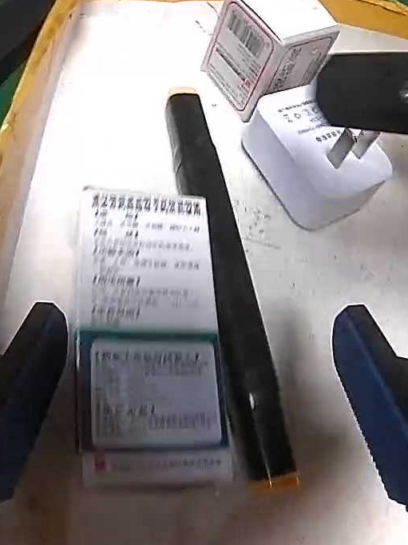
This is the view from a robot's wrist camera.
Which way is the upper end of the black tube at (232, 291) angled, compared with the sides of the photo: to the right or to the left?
Left

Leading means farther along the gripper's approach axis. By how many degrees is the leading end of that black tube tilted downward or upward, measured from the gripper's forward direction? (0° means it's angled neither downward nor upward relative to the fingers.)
43 deg up

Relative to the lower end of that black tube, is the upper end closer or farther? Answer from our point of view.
Farther

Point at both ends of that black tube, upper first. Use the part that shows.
(184, 90) and (277, 490)

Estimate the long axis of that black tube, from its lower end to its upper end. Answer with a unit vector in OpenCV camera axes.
x=-0.19, y=-0.92, z=0.35

